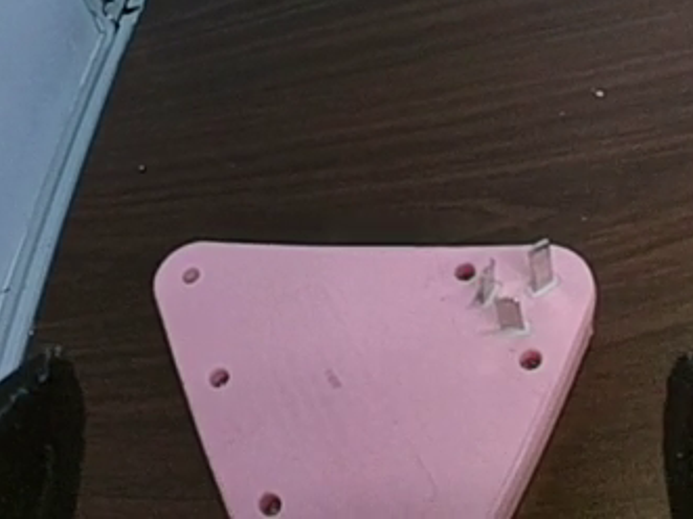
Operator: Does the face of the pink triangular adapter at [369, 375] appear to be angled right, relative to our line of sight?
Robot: no
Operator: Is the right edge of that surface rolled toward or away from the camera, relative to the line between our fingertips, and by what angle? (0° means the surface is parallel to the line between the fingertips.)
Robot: toward by 12 deg
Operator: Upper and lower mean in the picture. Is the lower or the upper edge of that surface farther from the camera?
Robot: upper
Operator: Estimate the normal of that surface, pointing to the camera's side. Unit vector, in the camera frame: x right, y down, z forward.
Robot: (-0.24, -0.55, -0.80)
